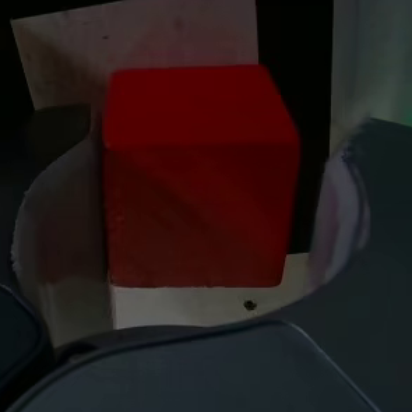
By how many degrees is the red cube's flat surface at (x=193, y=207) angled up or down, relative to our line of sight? down by 30°
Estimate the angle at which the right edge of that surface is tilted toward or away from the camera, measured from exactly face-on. away by 6°
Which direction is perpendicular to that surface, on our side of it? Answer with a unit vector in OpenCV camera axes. x=0.12, y=0.49, z=-0.86
